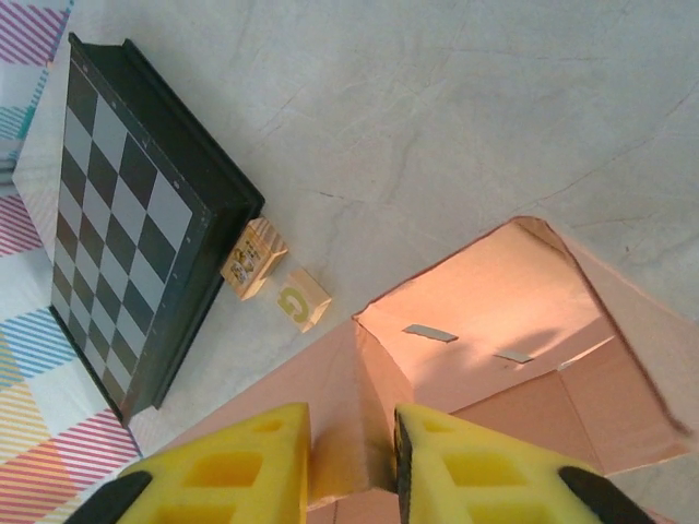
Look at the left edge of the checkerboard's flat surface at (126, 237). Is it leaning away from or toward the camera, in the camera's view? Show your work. Normal (right, down, forward): [-0.59, 0.29, -0.75]
Result: away from the camera
